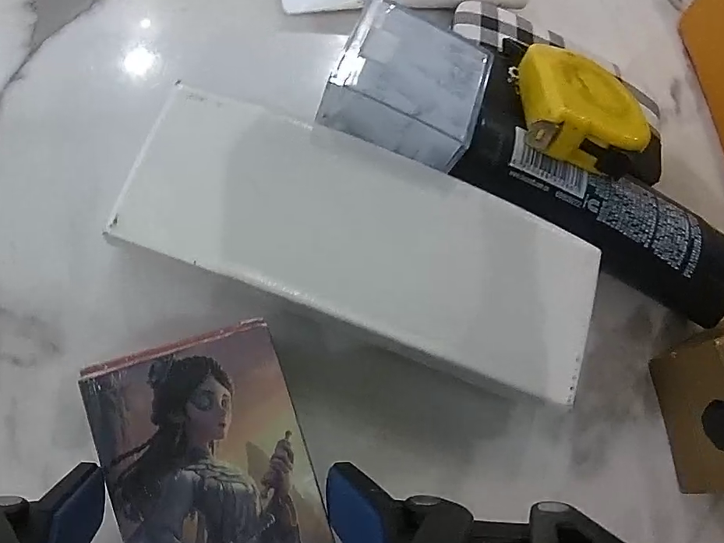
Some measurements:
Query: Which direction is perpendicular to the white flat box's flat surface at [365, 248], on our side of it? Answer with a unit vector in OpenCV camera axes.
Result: (0.22, -0.29, -0.93)
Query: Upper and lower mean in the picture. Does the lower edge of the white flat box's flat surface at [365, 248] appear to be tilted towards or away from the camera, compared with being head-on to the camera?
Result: Towards.
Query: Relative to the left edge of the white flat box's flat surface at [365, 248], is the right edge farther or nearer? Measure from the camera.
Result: Farther.
